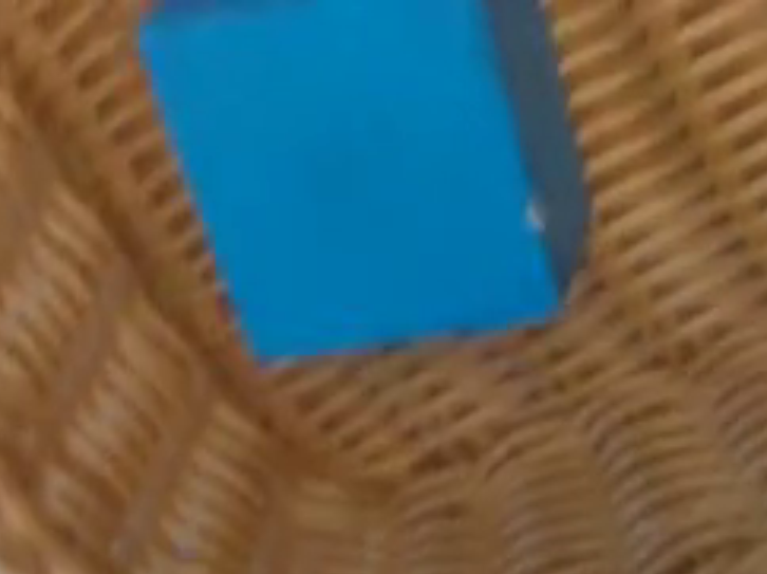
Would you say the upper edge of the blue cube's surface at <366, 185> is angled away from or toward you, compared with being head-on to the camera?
Toward me
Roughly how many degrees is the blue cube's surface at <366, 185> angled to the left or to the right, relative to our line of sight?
To the left by 14°
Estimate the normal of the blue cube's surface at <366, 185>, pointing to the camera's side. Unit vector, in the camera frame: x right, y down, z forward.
(-0.22, 0.36, -0.91)
